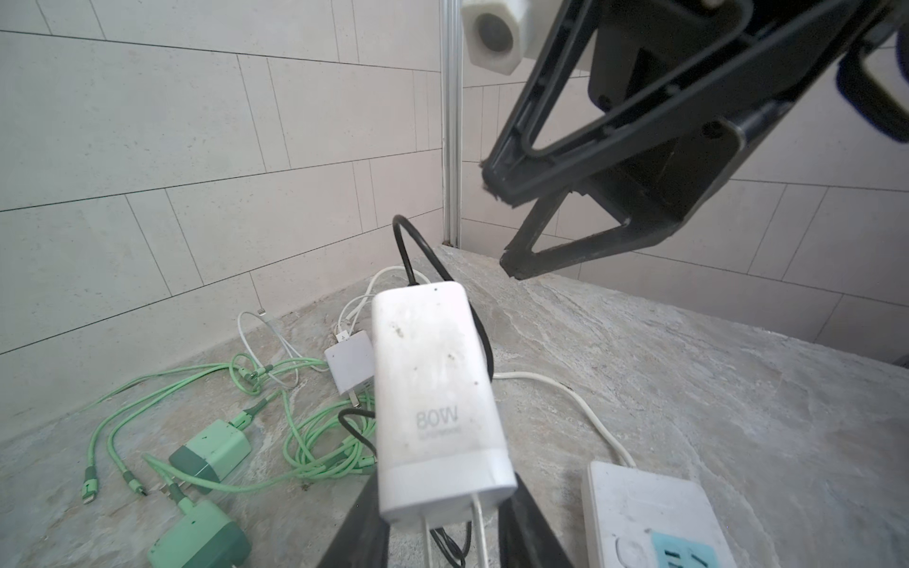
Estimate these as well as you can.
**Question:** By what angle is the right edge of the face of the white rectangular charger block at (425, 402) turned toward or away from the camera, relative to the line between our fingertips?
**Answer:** 5° toward the camera

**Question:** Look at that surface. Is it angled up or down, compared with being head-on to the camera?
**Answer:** up

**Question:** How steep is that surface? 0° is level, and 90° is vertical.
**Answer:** 26°

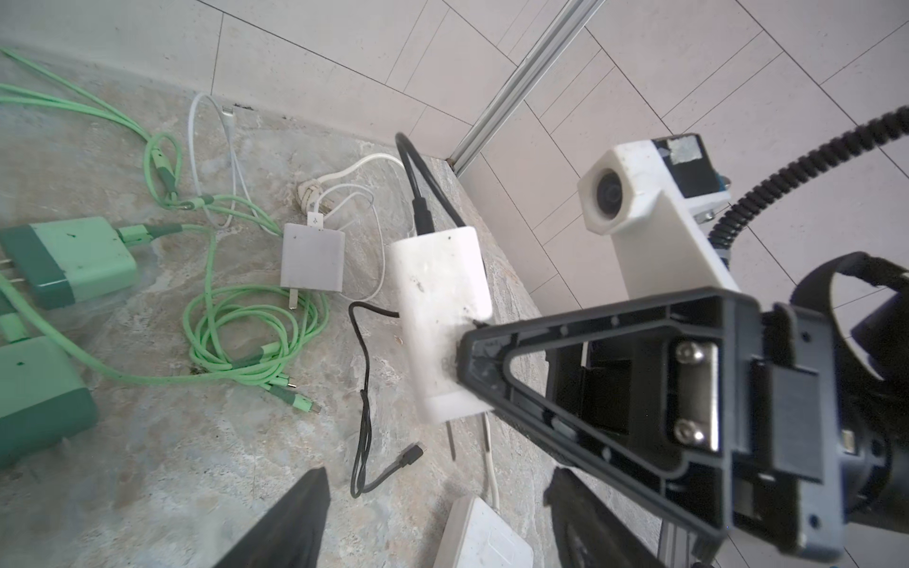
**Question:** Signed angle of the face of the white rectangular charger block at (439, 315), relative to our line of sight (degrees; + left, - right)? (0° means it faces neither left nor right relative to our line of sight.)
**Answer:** -2

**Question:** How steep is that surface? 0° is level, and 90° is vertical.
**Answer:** 48°

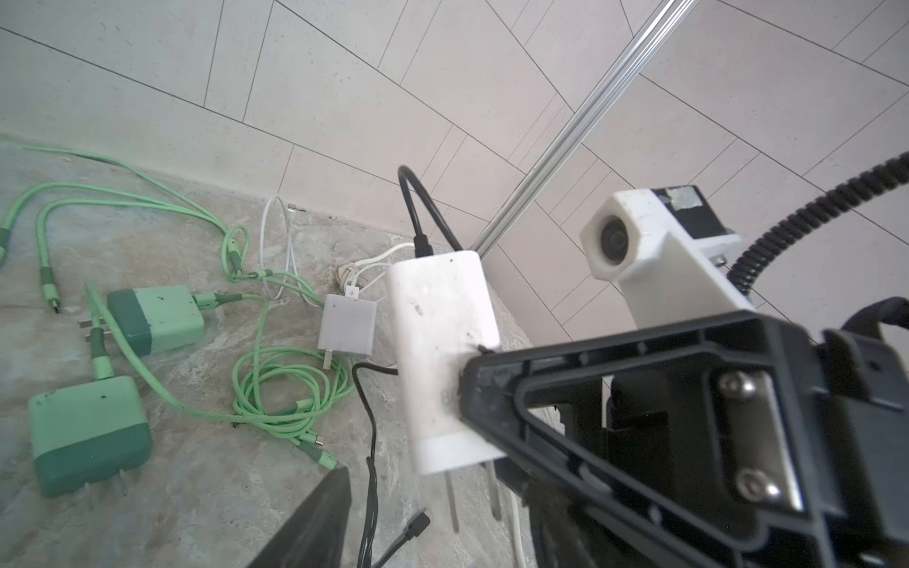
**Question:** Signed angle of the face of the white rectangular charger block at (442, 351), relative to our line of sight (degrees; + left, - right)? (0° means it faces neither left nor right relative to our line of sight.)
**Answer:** -3

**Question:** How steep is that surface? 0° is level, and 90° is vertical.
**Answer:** 46°

